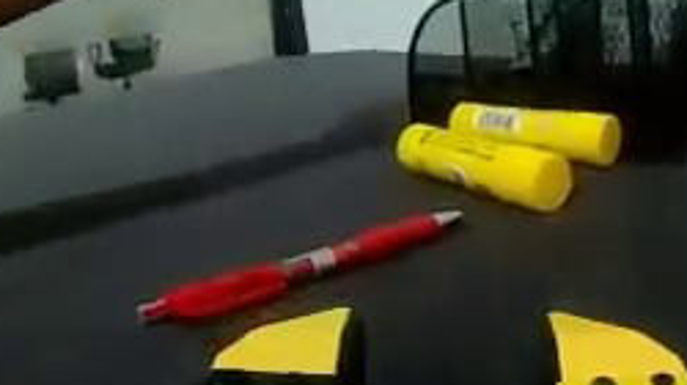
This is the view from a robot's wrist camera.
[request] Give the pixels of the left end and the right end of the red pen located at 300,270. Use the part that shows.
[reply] 139,317 and 460,213
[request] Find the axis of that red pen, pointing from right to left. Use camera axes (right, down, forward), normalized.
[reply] (-0.89, 0.27, -0.36)
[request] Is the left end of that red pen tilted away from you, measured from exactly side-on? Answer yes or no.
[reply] no
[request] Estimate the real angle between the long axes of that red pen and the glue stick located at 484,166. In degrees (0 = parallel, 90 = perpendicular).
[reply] 85°
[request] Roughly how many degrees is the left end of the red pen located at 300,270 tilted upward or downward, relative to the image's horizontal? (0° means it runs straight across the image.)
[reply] 18° down
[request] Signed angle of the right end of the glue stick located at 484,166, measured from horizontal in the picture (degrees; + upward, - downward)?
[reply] -15
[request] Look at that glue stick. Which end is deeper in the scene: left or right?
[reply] left
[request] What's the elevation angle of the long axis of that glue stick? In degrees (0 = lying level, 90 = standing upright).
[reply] 0°
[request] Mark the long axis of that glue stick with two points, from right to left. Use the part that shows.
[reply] 571,188 and 398,142
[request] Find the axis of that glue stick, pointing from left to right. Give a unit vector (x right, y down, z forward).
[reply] (0.50, 0.24, -0.83)
